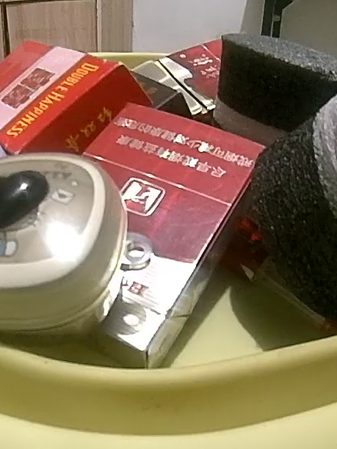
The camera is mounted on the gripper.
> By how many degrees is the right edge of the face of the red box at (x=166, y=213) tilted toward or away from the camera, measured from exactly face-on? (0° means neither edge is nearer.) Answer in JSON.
{"direction": "toward", "degrees": 2}
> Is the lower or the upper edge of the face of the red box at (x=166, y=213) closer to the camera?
The lower edge.
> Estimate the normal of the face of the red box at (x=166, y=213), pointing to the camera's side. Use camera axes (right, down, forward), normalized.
x=-0.03, y=-0.62, z=-0.78
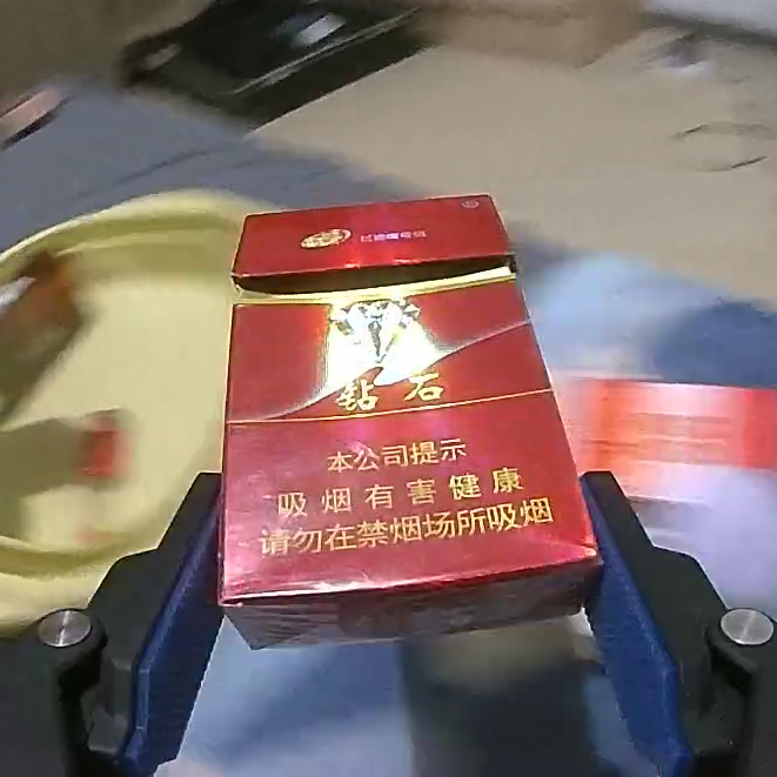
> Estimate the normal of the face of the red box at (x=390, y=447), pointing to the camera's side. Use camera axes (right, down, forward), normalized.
x=-0.04, y=-0.62, z=-0.79
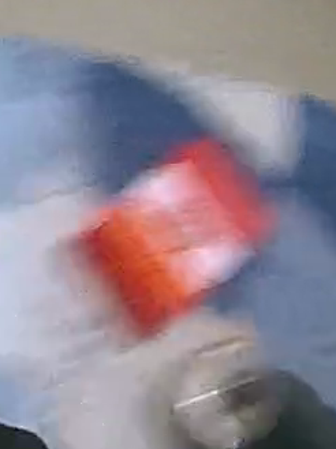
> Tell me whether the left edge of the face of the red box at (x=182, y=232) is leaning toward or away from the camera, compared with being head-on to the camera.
Toward.
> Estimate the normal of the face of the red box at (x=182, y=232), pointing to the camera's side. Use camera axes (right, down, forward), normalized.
x=0.54, y=-0.41, z=-0.74
